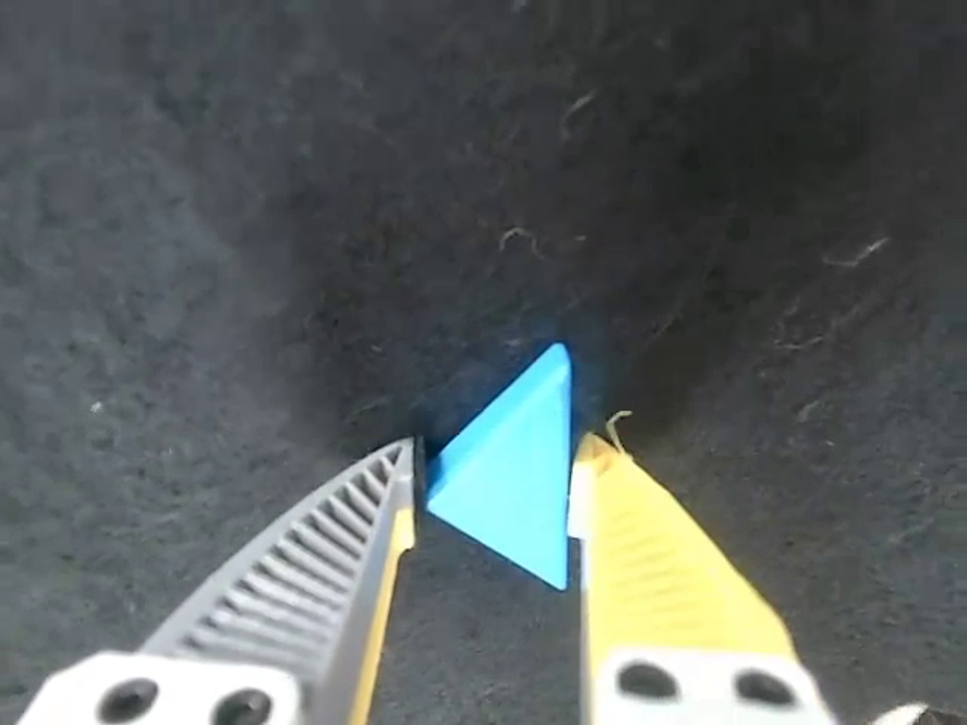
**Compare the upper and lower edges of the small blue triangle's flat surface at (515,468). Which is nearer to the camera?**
Upper.

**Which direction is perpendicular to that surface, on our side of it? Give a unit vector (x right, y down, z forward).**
[-0.03, 0.35, -0.94]

